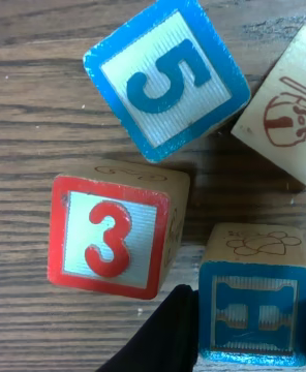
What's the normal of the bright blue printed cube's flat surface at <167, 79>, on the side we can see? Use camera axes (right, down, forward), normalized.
x=-0.29, y=0.19, z=-0.94
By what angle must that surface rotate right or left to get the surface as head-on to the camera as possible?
turn it 15 deg right
